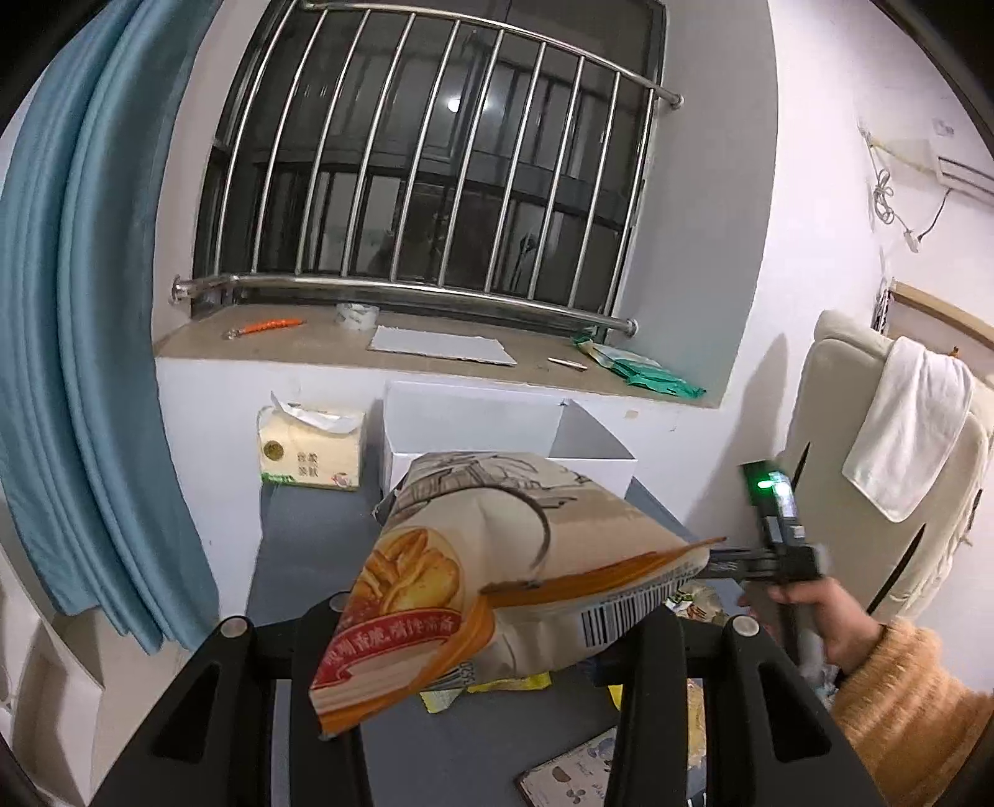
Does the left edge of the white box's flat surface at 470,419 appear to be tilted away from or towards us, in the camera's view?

Towards.

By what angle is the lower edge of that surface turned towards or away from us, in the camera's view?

24° away.

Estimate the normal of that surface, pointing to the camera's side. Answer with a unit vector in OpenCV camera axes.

(0.29, 0.36, -0.89)

